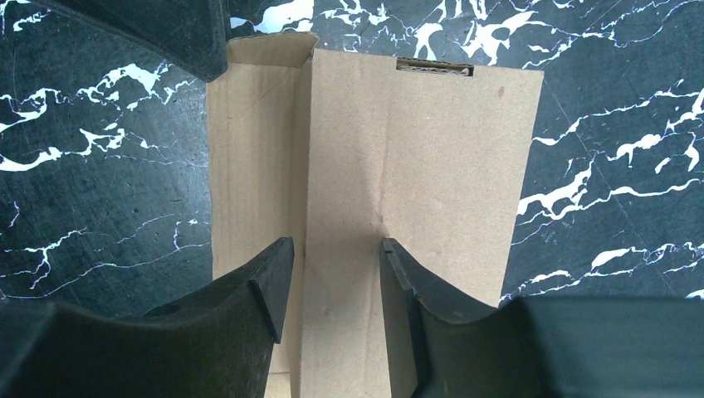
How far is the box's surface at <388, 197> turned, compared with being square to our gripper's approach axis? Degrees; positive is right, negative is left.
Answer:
7
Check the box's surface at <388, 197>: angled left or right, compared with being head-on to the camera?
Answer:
Right
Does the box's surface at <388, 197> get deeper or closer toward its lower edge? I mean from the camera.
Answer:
Deeper
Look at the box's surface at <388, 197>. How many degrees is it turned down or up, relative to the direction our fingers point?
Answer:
35° up
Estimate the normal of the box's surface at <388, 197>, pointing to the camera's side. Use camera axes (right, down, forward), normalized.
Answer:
x=0.11, y=0.25, z=-0.96
